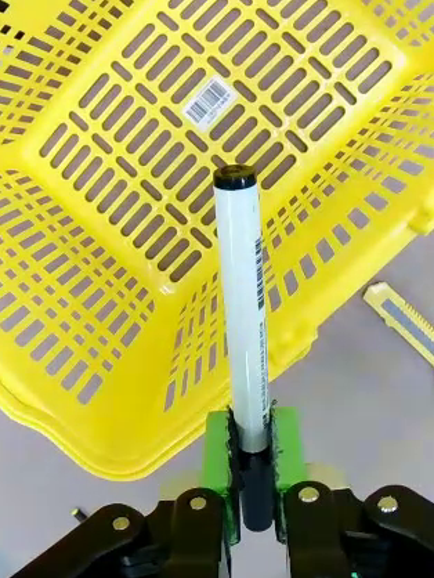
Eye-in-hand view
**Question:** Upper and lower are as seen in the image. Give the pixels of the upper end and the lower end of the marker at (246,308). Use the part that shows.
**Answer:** (238,164) and (253,453)

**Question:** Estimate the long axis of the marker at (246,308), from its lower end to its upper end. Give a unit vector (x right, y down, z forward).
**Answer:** x=-0.07, y=-0.85, z=-0.52

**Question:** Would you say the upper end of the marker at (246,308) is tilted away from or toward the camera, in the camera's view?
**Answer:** toward the camera

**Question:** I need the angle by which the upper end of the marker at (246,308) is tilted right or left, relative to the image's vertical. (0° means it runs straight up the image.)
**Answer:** 3° left

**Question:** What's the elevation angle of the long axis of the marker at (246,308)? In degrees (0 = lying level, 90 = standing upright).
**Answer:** 14°

